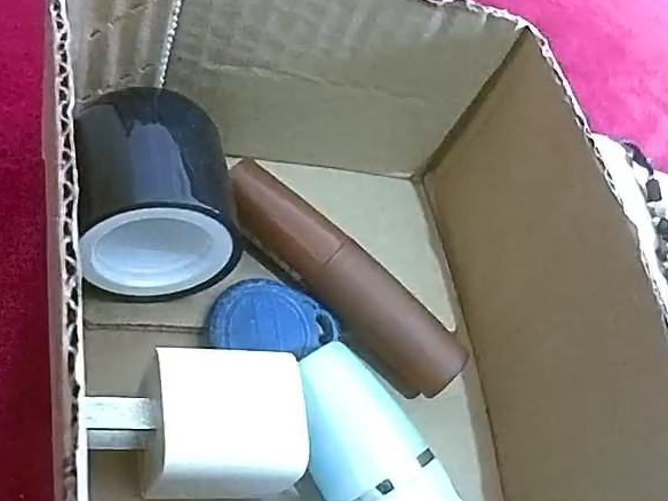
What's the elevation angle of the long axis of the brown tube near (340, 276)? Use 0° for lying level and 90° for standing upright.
2 degrees
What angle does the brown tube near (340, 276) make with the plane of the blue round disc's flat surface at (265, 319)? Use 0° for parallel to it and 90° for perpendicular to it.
7 degrees
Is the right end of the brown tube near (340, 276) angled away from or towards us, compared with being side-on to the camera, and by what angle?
3 degrees towards
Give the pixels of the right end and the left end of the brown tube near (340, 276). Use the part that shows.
(447, 388) and (226, 171)
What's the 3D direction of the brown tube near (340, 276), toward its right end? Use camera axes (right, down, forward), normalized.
[0.73, 0.68, -0.08]
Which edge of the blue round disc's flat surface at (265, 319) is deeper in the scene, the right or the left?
right
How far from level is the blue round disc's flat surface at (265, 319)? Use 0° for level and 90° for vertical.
10 degrees
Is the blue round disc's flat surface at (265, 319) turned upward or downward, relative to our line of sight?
up
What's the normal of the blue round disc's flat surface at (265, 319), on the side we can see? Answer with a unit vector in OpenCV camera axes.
[0.23, -0.53, -0.82]
